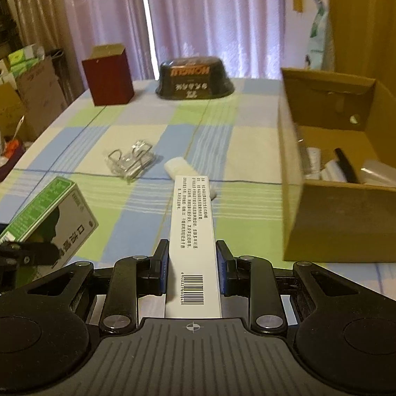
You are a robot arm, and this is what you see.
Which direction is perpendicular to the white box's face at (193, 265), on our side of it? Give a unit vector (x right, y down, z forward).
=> [0.00, -0.80, -0.60]
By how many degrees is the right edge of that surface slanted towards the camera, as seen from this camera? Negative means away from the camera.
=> 1
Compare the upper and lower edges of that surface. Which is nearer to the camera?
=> The lower edge
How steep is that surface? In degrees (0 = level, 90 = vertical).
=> 10°
